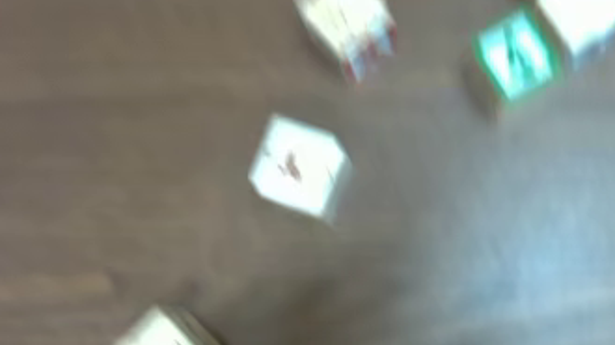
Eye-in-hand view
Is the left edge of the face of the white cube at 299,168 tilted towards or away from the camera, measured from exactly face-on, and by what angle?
Away from the camera by 14 deg.
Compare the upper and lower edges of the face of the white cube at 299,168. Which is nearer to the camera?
The lower edge.
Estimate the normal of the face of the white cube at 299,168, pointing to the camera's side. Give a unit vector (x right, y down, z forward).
[-0.23, -0.19, -0.95]
